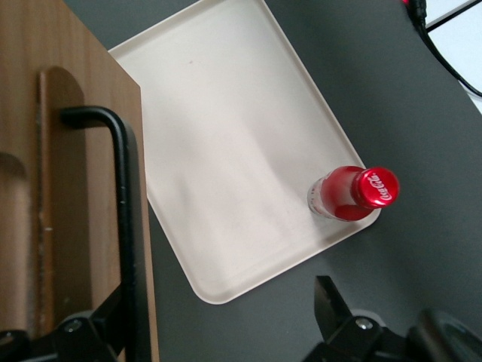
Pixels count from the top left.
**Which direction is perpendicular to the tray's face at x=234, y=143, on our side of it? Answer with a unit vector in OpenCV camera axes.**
[-0.08, -0.09, -0.99]

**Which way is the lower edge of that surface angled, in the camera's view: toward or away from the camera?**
Toward

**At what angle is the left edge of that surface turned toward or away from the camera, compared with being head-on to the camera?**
Away by 6°

